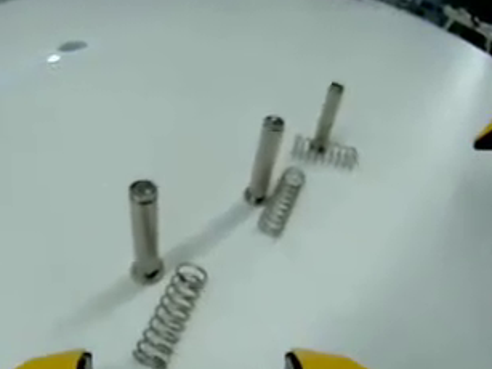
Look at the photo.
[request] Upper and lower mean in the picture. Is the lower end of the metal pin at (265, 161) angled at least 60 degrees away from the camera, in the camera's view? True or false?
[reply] false
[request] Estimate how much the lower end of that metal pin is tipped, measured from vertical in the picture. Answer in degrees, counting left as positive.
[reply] 14
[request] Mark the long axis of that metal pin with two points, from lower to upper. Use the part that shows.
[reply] (253, 205) and (276, 116)
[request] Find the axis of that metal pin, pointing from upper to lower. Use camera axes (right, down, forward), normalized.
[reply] (-0.17, 0.73, 0.66)
